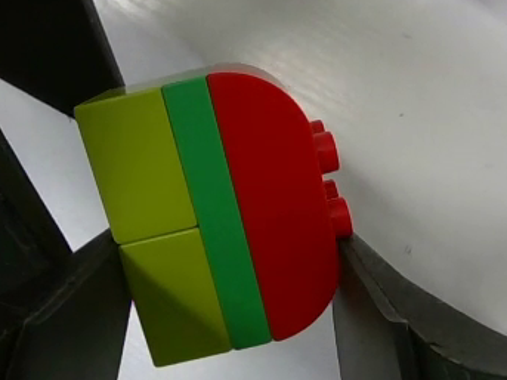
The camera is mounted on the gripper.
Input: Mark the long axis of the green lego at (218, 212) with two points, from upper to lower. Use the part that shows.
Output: (181, 81) and (256, 346)
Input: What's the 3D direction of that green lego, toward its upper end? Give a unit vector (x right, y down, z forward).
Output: (-0.25, -0.94, -0.23)
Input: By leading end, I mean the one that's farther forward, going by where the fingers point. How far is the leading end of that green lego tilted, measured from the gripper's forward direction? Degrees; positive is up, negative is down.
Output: 52
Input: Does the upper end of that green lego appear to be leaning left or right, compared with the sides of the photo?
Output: left
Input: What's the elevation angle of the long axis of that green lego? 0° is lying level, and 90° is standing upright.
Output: 13°
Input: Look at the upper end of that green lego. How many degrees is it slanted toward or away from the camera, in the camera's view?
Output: toward by 15°
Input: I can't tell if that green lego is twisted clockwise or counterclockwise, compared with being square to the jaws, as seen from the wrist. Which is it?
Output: counterclockwise
